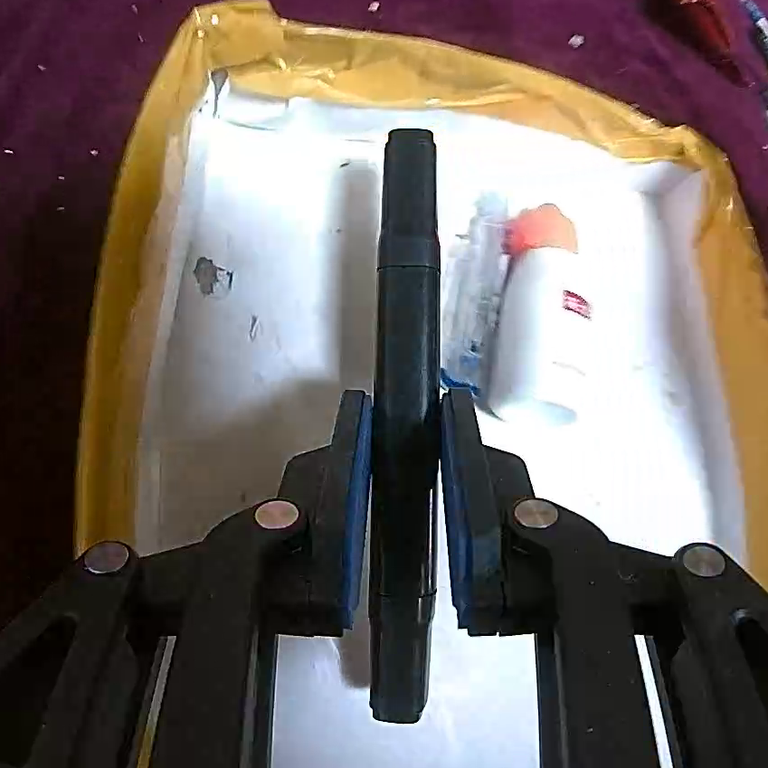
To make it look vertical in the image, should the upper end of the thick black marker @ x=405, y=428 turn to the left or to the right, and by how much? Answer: turn it 2 deg left
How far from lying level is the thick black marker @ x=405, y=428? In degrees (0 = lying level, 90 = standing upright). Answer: 4 deg
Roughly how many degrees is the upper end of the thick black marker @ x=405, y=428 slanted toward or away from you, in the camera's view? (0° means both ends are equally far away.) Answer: 3 deg away
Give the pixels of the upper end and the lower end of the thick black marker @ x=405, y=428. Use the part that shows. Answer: x=412, y=129 and x=396, y=722
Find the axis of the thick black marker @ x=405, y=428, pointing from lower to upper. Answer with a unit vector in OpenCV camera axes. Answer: x=0.03, y=-0.99, z=0.11
